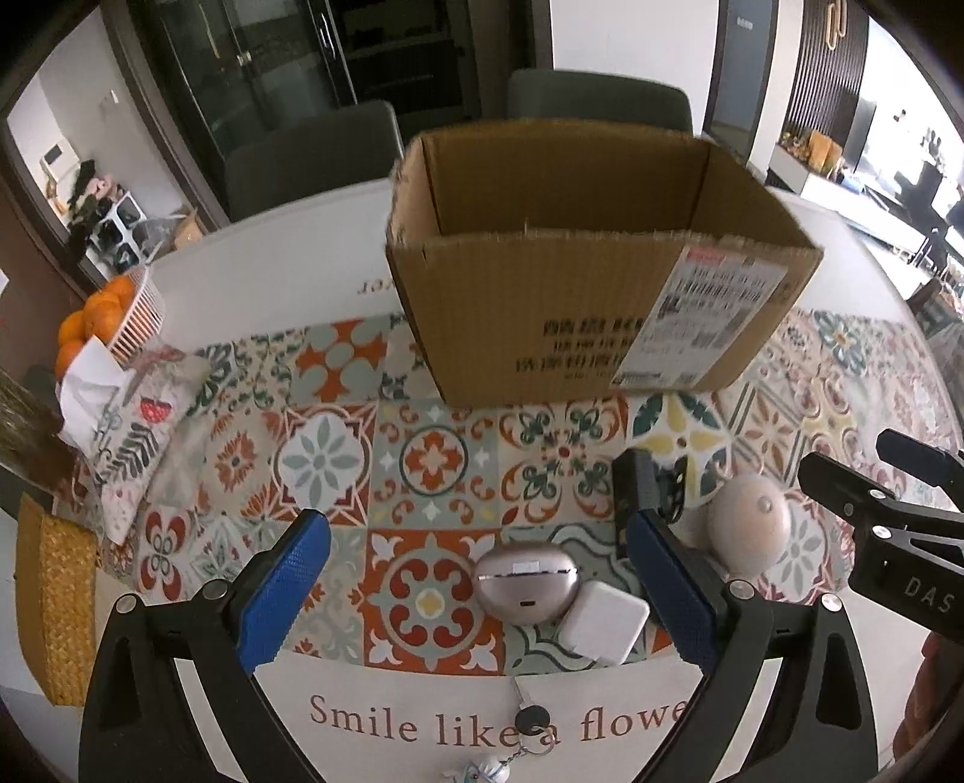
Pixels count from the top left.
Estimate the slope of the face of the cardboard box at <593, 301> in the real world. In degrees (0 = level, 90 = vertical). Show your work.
Normal (right, down, forward): (0.03, 0.87, -0.48)
Up: (-0.10, -0.49, -0.86)
Result: 89 degrees
